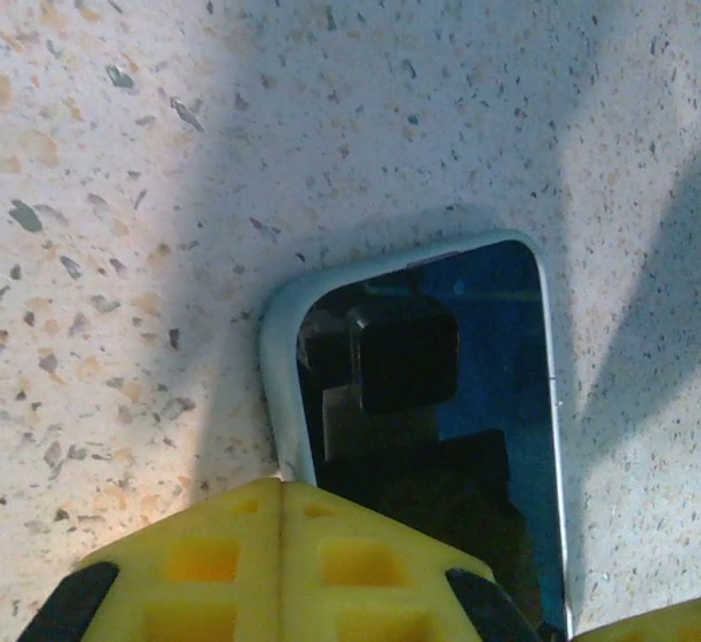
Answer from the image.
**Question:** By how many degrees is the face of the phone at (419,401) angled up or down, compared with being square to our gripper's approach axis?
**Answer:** up by 25°

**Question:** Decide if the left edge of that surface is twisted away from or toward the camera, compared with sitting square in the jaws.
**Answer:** toward

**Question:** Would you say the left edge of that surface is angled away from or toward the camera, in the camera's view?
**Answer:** toward

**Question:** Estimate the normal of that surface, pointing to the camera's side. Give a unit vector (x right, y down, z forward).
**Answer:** [0.62, 0.03, -0.79]

